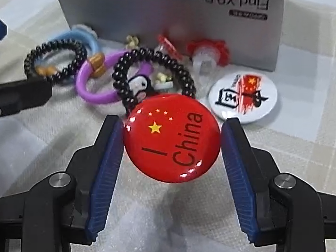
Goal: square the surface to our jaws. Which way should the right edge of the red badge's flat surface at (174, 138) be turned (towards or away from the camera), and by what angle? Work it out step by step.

Normal (right, down, forward): [0.02, -0.52, -0.86]
Line between the fingertips: [1.00, 0.00, -0.02]
Result: Turn it towards the camera by 2 degrees

